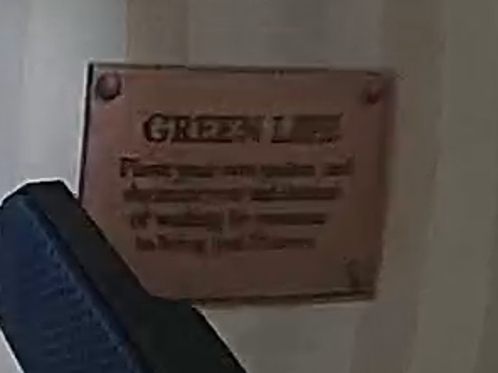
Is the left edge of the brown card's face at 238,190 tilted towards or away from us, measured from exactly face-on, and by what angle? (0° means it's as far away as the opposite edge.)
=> towards by 25 deg
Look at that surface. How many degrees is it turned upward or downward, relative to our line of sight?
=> down by 6 deg
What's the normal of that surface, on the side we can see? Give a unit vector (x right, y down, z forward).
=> (0.43, 0.08, -0.90)
